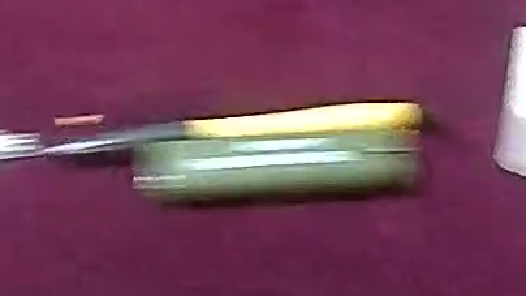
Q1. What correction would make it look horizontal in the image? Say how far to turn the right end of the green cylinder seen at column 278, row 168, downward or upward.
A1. turn it downward by 3 degrees

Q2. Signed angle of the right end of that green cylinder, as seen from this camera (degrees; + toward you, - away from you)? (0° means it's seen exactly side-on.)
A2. -4

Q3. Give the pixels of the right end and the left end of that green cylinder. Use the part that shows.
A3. column 421, row 161 and column 134, row 177

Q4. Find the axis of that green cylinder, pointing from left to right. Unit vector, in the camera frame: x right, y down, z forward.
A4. (1.00, -0.09, 0.05)

